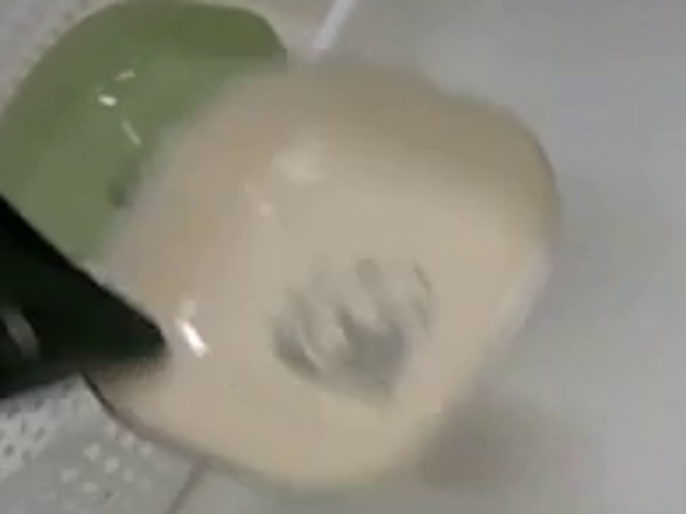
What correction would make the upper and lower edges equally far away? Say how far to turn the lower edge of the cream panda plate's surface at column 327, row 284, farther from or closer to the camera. turn it farther from the camera by 29°
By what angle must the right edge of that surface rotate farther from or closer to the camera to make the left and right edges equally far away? turn it farther from the camera by 27°
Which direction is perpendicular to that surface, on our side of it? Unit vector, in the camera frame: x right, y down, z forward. [-0.40, -0.47, -0.79]
